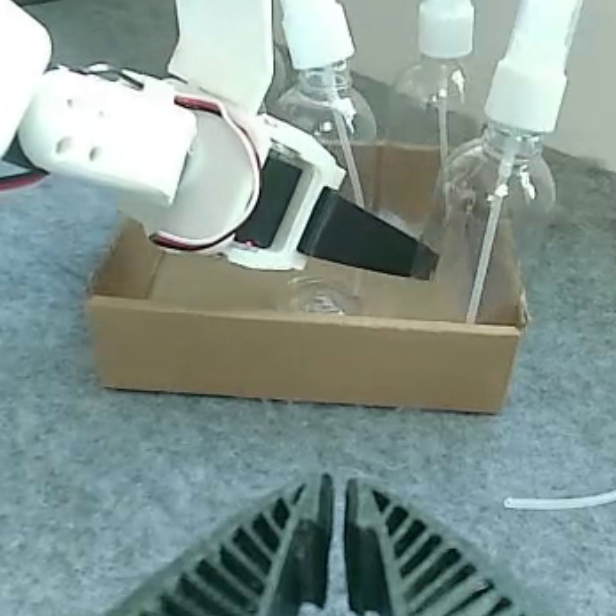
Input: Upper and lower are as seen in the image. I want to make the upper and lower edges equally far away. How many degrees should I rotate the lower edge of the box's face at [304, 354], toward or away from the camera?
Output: Turn it toward the camera by 42°
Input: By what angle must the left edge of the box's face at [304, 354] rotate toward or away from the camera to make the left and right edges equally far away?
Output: Turn it toward the camera by 7°
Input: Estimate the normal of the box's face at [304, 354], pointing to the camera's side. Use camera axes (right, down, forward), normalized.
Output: x=-0.09, y=0.62, z=-0.78
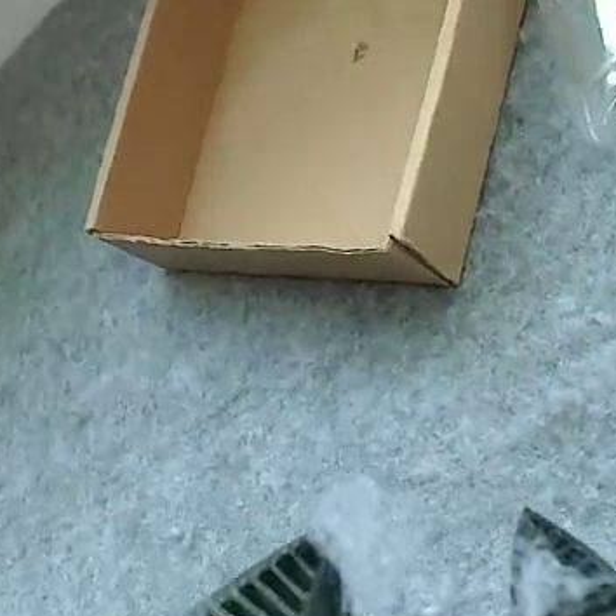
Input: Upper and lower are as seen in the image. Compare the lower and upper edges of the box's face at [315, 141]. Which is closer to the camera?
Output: Lower
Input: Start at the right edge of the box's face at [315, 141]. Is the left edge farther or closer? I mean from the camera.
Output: Farther
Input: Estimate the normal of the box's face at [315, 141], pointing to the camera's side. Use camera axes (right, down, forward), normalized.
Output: x=-0.61, y=-0.30, z=-0.73
